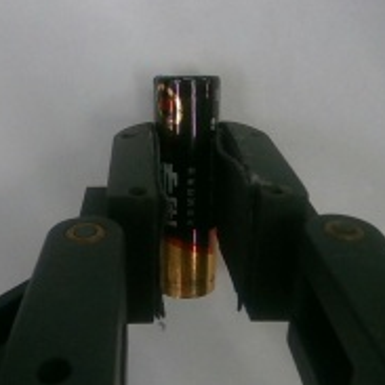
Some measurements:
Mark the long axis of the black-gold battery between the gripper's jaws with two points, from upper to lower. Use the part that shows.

column 183, row 76 and column 190, row 297

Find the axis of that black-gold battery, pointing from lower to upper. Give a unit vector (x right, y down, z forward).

[-0.02, -0.96, -0.28]

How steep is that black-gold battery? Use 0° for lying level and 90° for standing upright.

3 degrees

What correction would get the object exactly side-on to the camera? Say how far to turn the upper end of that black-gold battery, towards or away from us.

Turn it 16 degrees away from us

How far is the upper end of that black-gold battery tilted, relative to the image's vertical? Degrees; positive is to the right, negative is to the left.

-2

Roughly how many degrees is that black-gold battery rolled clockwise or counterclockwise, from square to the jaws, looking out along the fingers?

3 degrees CCW

